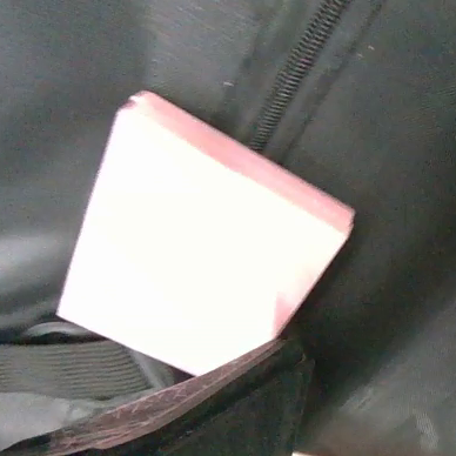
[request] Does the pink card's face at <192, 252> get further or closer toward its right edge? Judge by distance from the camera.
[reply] Closer
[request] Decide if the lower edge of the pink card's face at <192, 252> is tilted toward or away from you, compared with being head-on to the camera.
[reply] Away
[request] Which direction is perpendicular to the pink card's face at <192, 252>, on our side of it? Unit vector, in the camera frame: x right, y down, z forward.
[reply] (-0.41, 0.50, -0.77)
